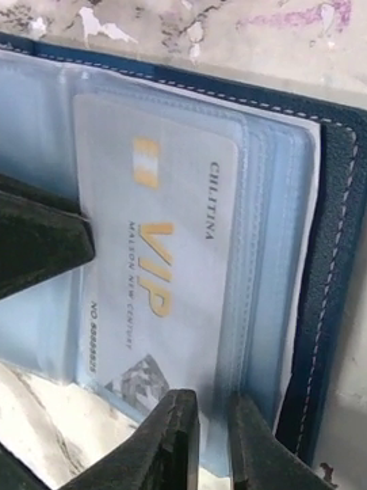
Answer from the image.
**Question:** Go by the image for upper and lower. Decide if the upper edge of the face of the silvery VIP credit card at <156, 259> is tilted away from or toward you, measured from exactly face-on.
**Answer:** toward me

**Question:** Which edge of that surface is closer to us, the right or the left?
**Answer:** the right edge

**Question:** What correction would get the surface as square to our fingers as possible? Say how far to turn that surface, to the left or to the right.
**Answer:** turn it 38° to the right

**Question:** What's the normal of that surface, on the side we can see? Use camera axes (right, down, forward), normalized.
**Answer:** (-0.64, 0.23, -0.74)

